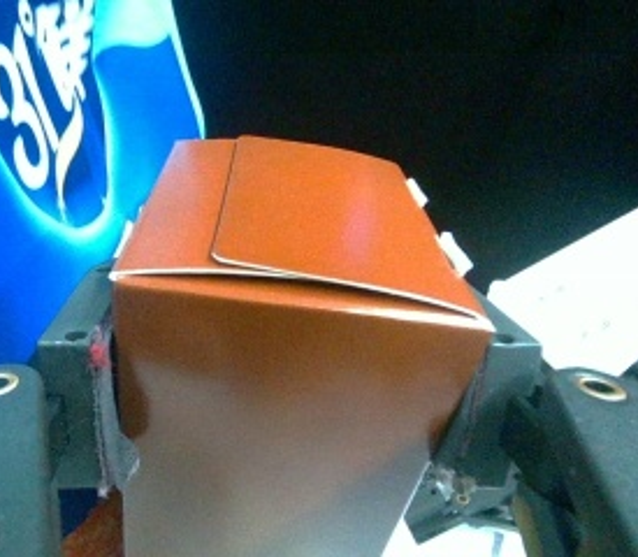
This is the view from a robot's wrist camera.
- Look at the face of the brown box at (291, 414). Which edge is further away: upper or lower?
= the lower edge
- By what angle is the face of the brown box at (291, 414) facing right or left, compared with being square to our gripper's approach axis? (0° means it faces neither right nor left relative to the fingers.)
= left by 2°
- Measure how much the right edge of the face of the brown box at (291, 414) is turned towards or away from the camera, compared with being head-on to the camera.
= away from the camera by 6°
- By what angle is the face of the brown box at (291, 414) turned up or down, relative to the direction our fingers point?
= down by 13°
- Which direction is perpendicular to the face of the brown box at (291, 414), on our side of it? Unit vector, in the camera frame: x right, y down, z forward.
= (0.13, 0.51, -0.85)
